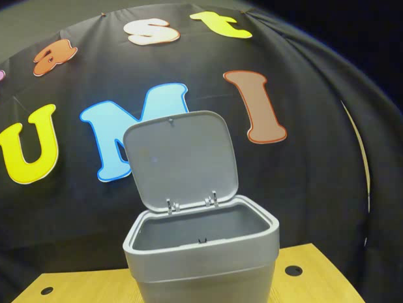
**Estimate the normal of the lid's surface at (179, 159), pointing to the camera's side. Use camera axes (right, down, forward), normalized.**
[0.15, 0.06, -0.99]

